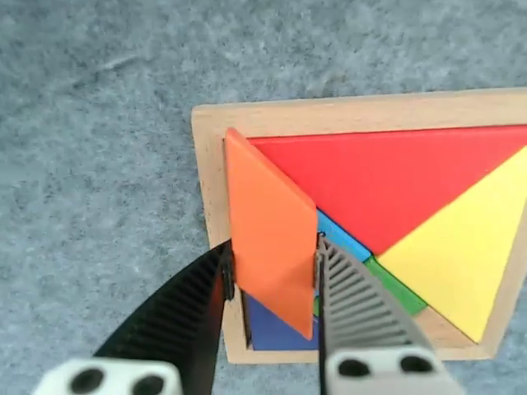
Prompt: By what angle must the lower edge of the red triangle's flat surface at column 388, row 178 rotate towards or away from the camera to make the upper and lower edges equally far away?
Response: Turn it 26 deg towards the camera

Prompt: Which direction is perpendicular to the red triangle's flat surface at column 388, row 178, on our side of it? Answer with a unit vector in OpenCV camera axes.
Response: (-0.02, 0.46, -0.89)

